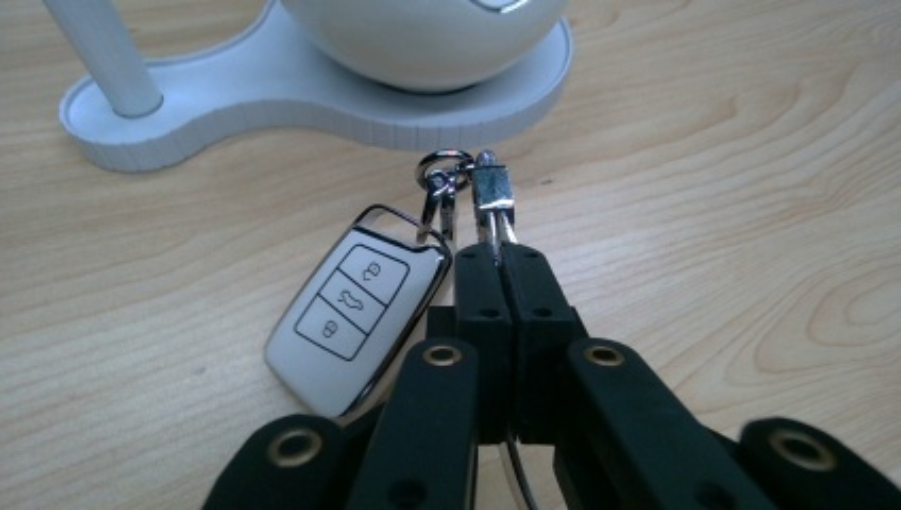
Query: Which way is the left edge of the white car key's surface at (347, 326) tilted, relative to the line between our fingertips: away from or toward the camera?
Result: Away
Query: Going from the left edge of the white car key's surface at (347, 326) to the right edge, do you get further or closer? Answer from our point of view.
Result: Closer
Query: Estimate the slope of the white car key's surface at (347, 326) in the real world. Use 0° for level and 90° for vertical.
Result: 24 deg
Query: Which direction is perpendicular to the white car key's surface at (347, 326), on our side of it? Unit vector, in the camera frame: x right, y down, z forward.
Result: [-0.18, -0.23, -0.95]
